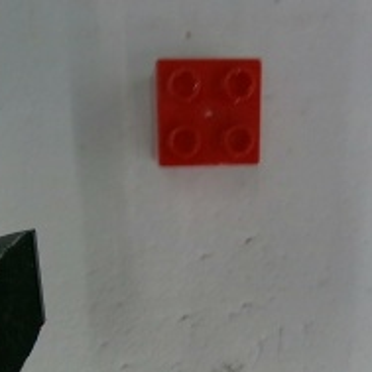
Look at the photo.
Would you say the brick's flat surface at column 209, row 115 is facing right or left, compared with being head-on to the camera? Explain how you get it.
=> Normal (right, down, forward): (0.13, 0.06, -0.99)
Result: Right
